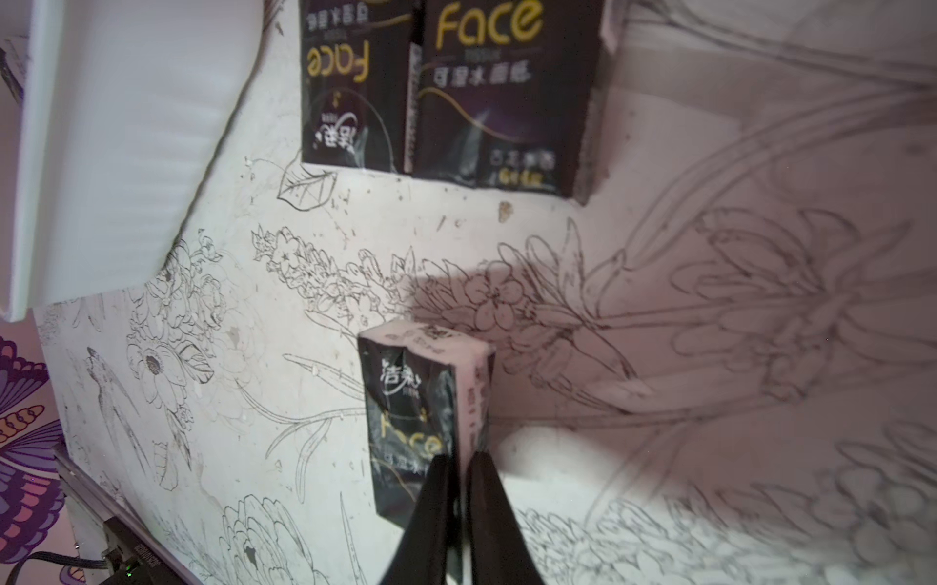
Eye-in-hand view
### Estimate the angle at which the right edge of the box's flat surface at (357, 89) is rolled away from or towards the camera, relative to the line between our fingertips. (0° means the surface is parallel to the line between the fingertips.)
28° towards the camera

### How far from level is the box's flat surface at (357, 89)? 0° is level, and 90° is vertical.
2°

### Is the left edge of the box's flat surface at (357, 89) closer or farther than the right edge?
farther

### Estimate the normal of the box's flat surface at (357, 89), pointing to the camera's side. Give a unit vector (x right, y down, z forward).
(-0.45, 0.21, -0.87)

